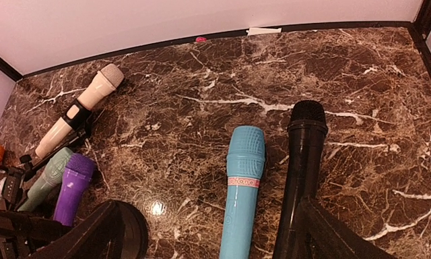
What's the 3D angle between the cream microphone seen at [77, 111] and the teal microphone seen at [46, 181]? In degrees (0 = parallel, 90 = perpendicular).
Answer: 7 degrees
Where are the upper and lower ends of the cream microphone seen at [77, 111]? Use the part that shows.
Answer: [119, 69] and [38, 156]
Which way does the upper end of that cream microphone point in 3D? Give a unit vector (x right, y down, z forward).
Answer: (0.68, -0.72, 0.13)
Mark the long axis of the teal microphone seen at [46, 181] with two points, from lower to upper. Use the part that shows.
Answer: [24, 215] and [69, 149]
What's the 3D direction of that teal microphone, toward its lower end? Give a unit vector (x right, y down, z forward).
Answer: (-0.59, 0.79, -0.19)
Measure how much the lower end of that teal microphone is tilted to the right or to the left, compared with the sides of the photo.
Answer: 34 degrees left
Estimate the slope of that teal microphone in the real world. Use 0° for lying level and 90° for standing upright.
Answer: 1 degree
